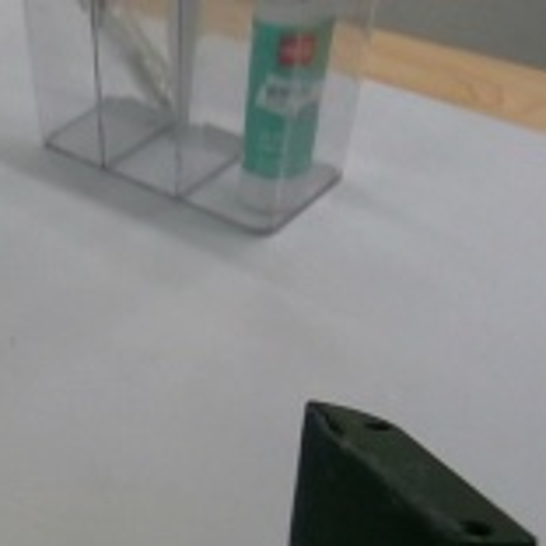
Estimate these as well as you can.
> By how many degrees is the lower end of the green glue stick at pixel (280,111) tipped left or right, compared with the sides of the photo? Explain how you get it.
Ends: lower (267,212); upper (294,1)
Result: Left by 7 deg
